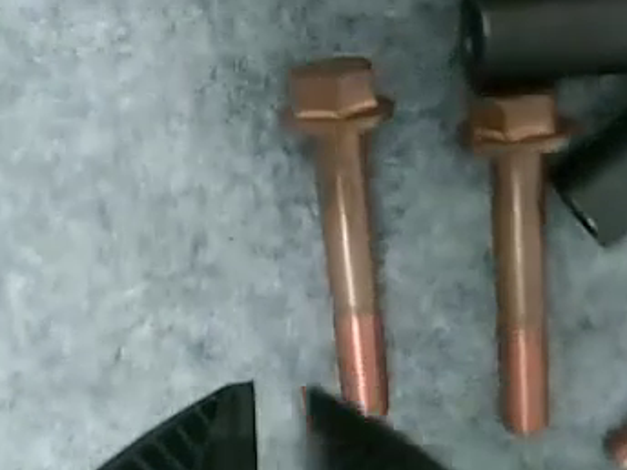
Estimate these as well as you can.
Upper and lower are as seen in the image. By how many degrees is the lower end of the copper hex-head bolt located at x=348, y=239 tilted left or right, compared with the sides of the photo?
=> 6 degrees right
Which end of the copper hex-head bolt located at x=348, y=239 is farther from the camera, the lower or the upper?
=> lower
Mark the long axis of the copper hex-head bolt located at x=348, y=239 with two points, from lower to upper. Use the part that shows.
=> x=366, y=417 and x=331, y=58
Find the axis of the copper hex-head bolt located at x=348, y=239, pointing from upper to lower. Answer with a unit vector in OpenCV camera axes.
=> (0.11, 0.91, 0.40)
